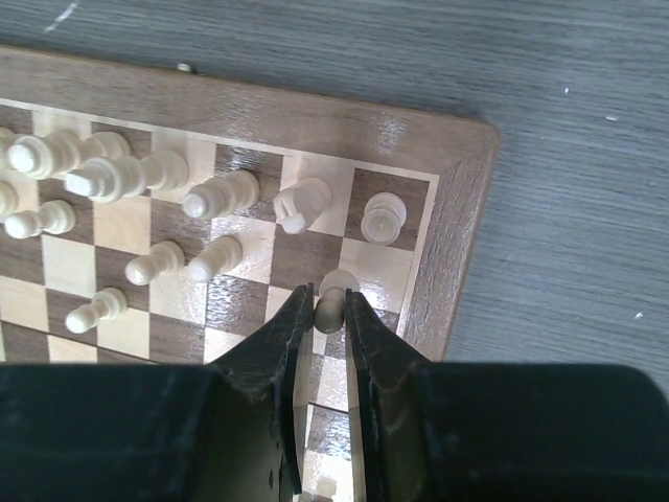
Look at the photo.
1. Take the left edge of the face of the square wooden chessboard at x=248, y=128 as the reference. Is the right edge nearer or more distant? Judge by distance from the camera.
nearer
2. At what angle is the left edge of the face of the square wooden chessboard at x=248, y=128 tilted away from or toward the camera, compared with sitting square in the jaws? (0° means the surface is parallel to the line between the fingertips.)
10 degrees away
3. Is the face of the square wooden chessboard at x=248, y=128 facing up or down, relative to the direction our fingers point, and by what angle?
33 degrees up
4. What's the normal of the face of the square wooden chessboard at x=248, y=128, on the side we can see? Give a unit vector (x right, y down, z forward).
x=-0.19, y=0.28, z=-0.94
